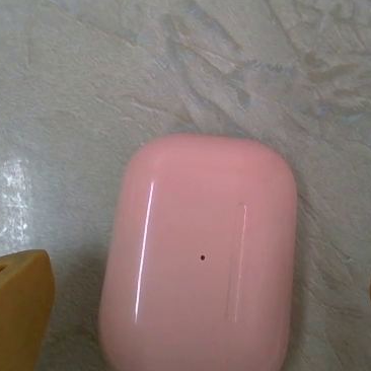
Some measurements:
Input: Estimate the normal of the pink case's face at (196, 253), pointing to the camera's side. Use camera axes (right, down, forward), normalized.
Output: [0.01, -0.17, -0.99]
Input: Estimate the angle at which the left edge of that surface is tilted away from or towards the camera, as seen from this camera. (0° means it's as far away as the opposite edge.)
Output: Towards by 2°.
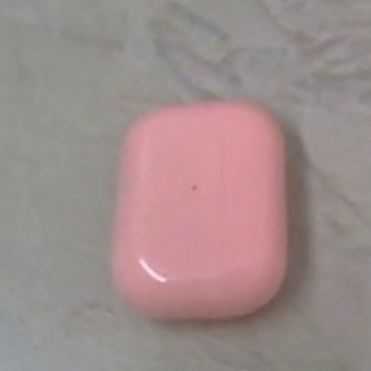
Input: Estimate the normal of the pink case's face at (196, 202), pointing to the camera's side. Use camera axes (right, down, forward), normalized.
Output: [-0.12, -0.41, -0.90]
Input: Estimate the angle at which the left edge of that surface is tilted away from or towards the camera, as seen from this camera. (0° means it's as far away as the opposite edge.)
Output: Away by 7°.
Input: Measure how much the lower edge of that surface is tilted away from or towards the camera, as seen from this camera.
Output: Towards by 23°.
